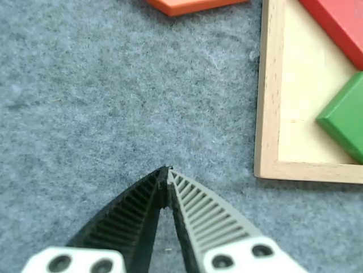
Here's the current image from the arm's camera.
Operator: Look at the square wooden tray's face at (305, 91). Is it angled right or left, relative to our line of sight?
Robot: Right
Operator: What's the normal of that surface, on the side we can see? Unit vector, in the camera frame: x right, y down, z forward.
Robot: (0.09, -0.05, -0.99)
